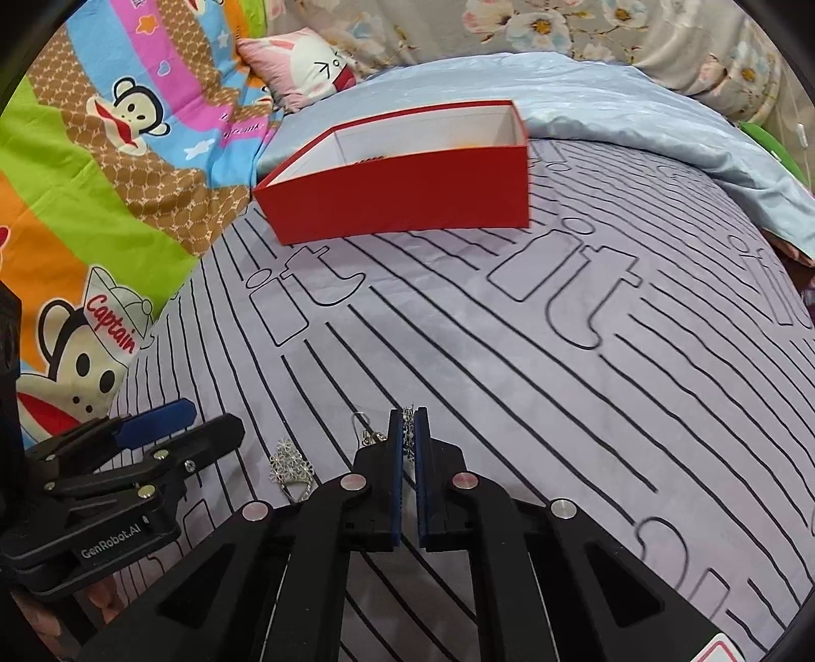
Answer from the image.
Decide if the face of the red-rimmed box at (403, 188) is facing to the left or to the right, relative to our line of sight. Left
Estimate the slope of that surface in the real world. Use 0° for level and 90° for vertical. 89°
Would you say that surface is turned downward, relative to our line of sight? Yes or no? Yes
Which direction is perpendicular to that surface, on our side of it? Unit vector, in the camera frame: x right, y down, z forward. (-0.21, 0.81, -0.55)
